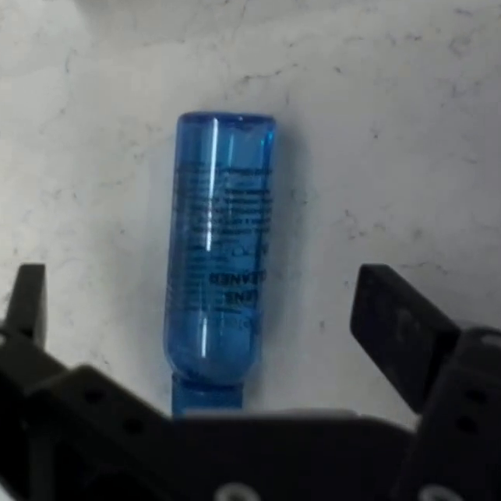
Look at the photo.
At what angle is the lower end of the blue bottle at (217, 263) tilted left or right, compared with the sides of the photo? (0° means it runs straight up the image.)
left by 1°
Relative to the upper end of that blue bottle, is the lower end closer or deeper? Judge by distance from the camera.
deeper
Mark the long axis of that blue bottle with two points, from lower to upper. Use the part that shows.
(214, 420) and (220, 112)
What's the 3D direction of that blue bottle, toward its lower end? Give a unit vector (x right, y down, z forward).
(-0.03, 0.99, 0.15)
